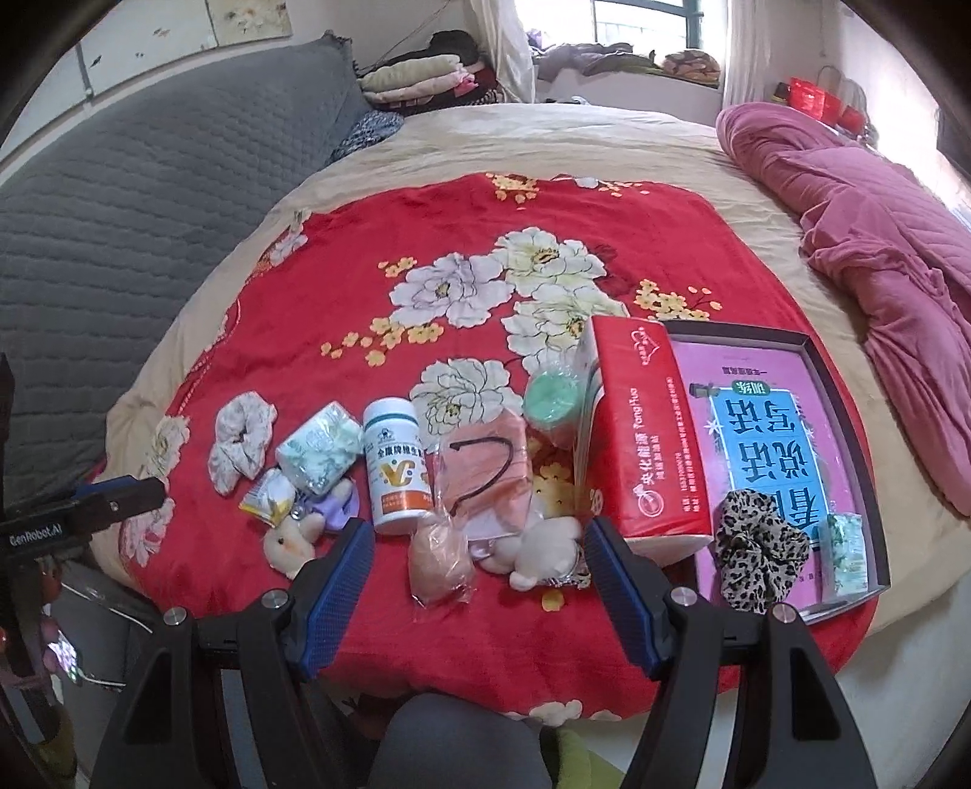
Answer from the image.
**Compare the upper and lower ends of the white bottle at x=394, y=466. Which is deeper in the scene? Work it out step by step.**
Ends: upper x=387, y=397; lower x=404, y=535
Axis, lower to upper (right, down, forward): [-0.23, -0.79, 0.56]
Result: the upper end

